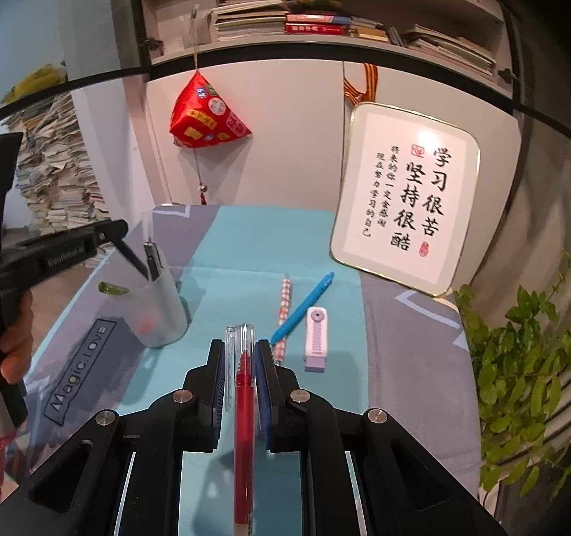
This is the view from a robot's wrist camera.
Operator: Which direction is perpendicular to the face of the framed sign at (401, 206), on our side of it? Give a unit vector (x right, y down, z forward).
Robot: (-0.39, 0.22, -0.90)
